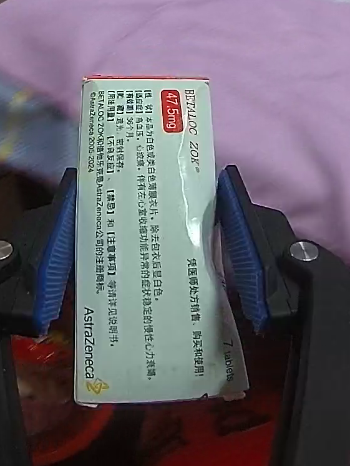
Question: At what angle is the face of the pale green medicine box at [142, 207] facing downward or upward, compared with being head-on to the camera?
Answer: up by 13°

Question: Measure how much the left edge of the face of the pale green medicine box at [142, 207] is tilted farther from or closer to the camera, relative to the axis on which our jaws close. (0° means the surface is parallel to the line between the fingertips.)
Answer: closer by 3°

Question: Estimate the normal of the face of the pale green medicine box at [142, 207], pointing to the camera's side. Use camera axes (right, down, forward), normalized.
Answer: [0.13, -0.17, -0.98]

